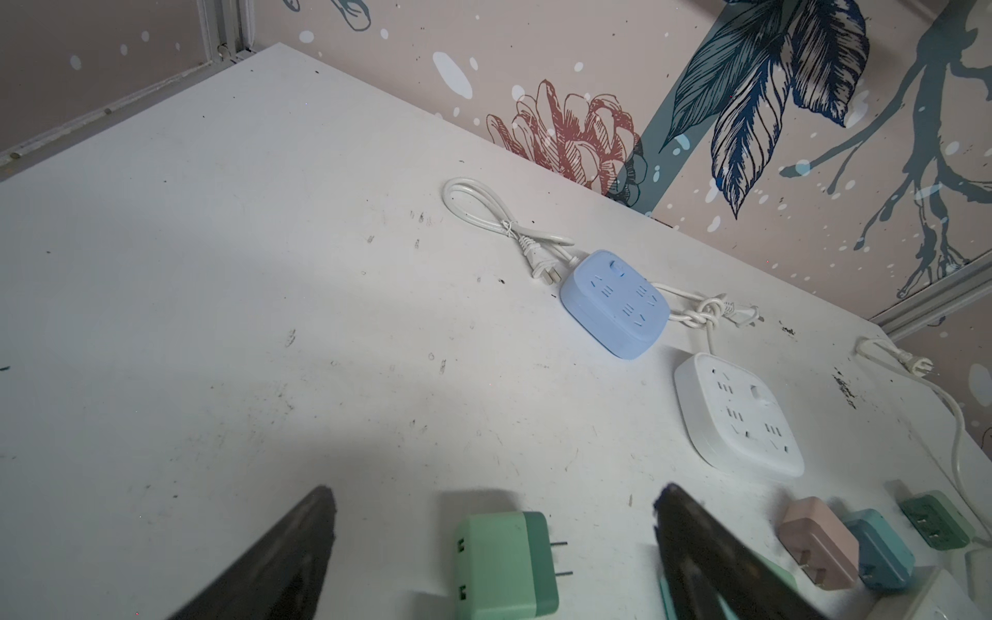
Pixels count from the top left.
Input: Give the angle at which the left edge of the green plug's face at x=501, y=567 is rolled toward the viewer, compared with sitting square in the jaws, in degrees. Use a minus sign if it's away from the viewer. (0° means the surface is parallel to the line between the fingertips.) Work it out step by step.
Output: Normal (right, down, forward): x=0.32, y=-0.62, z=-0.72
Line between the fingertips: x=1.00, y=0.00, z=0.02
Result: 18
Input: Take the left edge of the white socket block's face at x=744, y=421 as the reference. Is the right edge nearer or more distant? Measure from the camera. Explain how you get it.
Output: Normal (right, down, forward): x=0.37, y=-0.61, z=-0.70
Result: more distant
